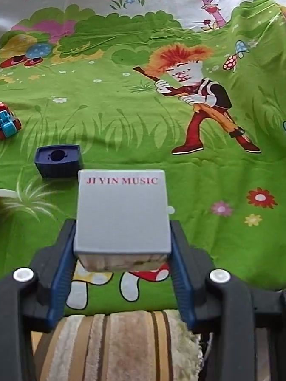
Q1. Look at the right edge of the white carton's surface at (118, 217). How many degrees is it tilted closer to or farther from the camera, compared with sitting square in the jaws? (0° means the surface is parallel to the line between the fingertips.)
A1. 4° farther.

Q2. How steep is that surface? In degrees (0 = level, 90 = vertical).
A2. 12°.

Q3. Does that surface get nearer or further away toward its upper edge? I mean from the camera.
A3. Further away.

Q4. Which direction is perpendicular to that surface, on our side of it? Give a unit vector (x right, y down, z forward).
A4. [0.15, -0.40, -0.90]

